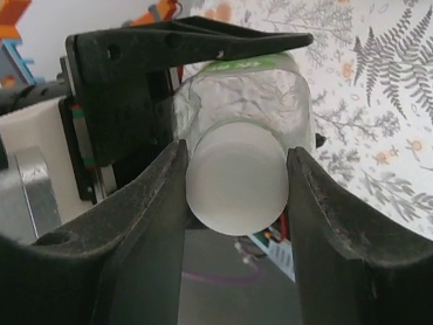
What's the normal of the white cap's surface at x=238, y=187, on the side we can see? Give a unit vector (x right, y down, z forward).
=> (0.00, 0.34, -0.94)
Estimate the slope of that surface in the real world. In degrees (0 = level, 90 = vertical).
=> 59 degrees
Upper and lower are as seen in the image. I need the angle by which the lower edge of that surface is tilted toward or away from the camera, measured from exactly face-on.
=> 23 degrees away
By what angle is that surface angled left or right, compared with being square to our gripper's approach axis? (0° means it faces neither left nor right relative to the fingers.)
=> 4 degrees right
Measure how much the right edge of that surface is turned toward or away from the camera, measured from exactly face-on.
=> 3 degrees away
